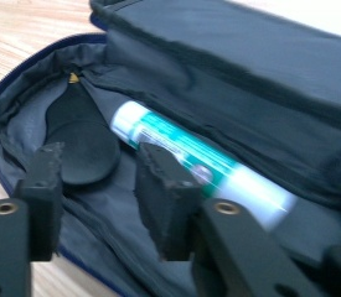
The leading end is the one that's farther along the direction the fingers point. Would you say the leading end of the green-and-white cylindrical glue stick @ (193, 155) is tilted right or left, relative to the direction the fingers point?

left

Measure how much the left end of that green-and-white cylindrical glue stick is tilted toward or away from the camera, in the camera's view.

away by 15°

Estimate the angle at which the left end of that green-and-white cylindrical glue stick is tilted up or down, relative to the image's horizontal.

up by 32°

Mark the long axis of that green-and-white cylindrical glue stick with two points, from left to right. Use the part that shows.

(118, 108) and (286, 214)

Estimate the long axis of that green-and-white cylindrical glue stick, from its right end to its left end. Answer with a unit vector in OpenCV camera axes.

x=-0.78, y=-0.54, z=0.31

